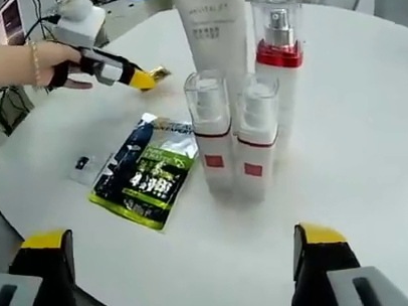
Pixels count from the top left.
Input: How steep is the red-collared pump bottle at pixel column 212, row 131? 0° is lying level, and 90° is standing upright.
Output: 83 degrees
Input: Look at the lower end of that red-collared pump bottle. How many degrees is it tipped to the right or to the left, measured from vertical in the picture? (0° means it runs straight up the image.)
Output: Right by 7 degrees
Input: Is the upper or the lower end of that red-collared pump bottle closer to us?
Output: Upper
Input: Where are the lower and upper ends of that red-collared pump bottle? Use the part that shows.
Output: column 219, row 192 and column 204, row 70
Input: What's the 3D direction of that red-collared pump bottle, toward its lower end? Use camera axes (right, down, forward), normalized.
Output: [0.12, 0.74, 0.66]
